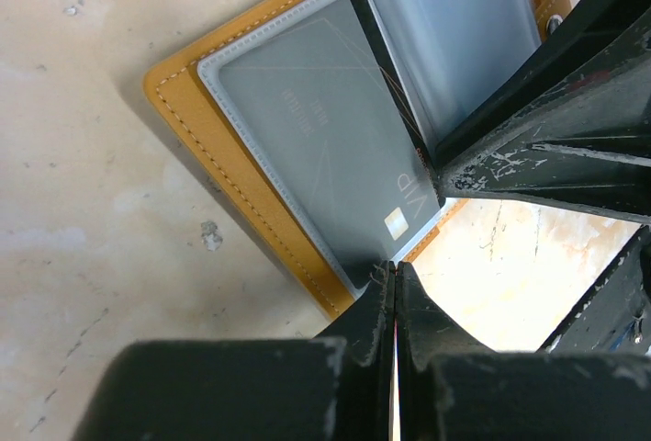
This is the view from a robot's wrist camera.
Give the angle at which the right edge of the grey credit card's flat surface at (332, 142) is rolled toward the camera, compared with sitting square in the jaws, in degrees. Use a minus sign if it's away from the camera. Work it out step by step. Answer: Normal (right, down, forward): [0.45, 0.18, -0.87]
Line between the fingertips: [0.98, 0.00, -0.17]
Result: -37
